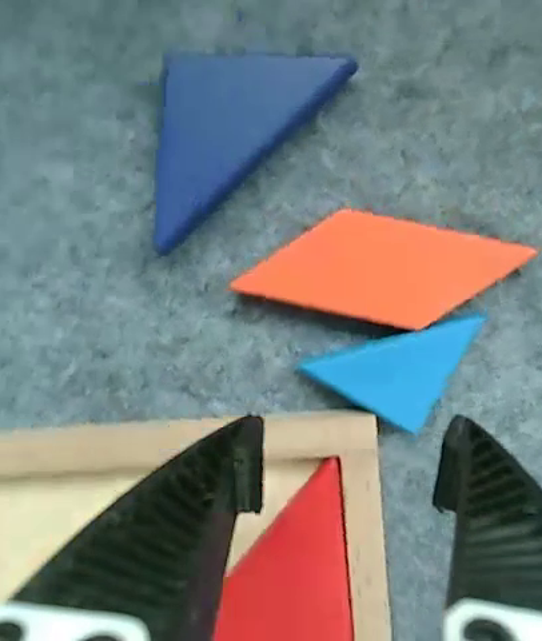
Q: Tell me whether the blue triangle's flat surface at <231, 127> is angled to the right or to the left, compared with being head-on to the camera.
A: left
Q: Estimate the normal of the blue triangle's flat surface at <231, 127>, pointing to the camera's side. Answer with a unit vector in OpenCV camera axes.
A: [-0.12, 0.03, -0.99]
